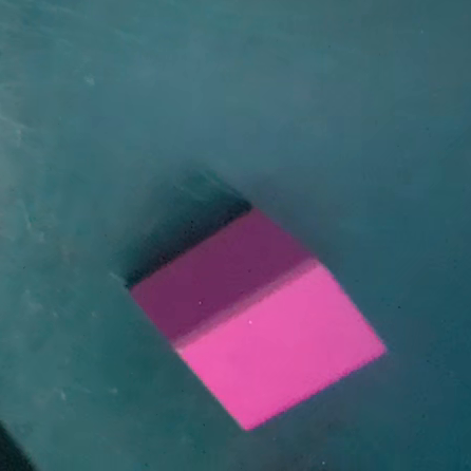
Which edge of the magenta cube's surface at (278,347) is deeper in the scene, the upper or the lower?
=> The lower edge
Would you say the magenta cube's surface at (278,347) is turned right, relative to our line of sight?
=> Yep
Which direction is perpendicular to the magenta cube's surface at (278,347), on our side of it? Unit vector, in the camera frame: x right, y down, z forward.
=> (0.57, 0.55, -0.61)
